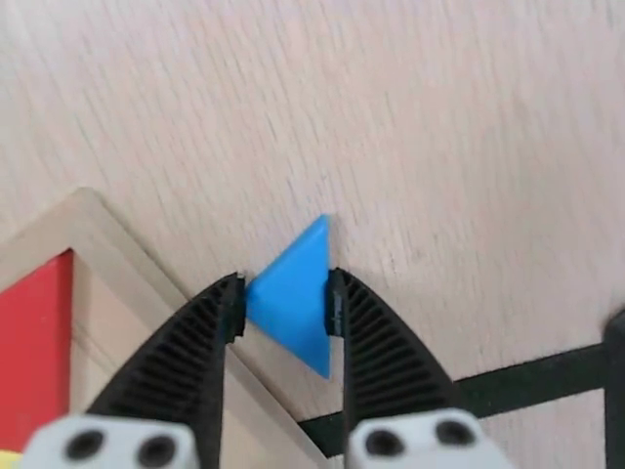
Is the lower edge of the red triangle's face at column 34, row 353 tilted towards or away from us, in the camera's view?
Away.
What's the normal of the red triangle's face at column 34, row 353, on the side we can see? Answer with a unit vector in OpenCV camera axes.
[0.10, 0.38, -0.92]
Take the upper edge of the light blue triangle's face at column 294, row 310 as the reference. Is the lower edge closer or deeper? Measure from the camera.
Deeper.
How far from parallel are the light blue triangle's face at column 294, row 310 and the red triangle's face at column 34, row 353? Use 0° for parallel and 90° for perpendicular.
4°.
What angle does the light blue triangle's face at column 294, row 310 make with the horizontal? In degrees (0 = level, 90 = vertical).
3°.
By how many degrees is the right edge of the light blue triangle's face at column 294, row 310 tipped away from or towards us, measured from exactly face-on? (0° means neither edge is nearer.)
4° away.
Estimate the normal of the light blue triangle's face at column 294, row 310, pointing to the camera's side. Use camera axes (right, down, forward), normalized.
[0.09, 0.31, -0.95]
